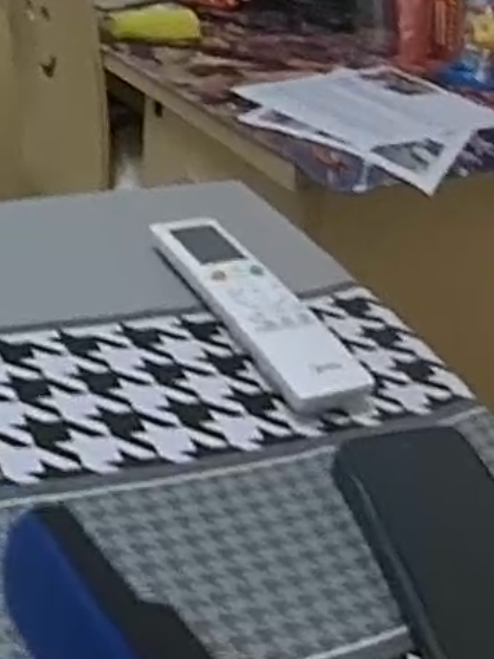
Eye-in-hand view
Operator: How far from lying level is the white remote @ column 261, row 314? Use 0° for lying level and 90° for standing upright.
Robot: 0°
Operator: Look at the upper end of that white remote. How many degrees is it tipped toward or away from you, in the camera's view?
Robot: Away by 47°
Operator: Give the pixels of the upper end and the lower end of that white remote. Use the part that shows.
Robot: column 161, row 213 and column 354, row 420
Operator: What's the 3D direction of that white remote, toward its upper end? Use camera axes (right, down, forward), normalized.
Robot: [-0.49, -0.51, 0.71]
